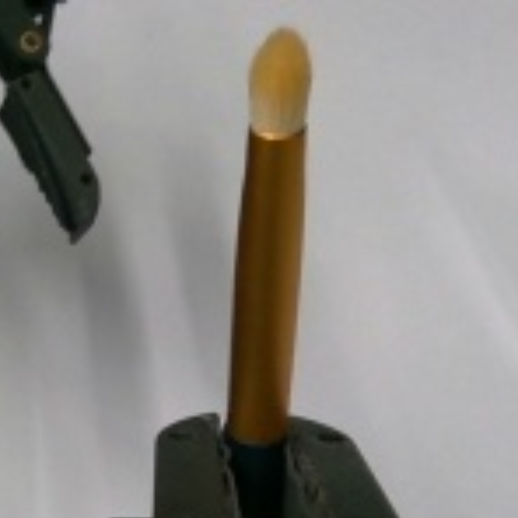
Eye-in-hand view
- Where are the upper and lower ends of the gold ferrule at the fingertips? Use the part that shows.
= (277, 130) and (260, 443)
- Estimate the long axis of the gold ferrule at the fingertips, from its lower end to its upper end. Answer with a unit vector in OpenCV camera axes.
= x=0.04, y=-0.96, z=-0.26
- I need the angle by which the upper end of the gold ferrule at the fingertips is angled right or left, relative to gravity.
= right by 5°
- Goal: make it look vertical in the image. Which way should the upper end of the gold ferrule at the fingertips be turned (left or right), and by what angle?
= turn it left by 3°
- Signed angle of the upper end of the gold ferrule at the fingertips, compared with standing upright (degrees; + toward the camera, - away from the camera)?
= -30
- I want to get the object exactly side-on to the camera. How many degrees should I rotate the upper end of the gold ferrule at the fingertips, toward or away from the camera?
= turn it away from the camera by 18°
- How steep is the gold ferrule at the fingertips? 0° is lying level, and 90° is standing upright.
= 60°
